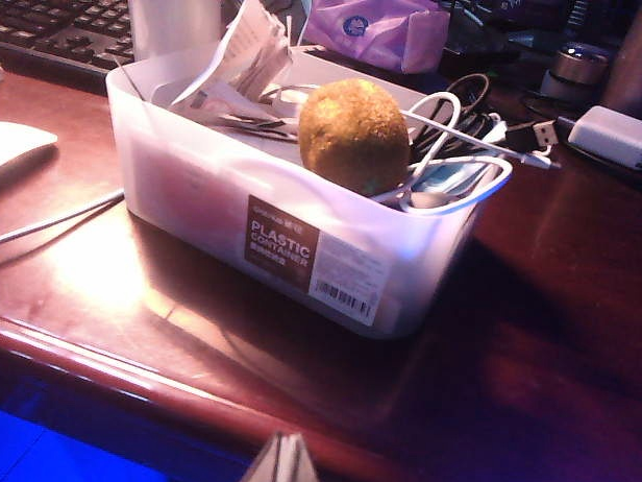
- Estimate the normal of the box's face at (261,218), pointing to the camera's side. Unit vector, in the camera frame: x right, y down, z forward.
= (-0.51, 0.46, -0.72)
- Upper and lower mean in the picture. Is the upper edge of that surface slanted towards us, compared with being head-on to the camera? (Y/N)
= Y
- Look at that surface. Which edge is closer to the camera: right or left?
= right
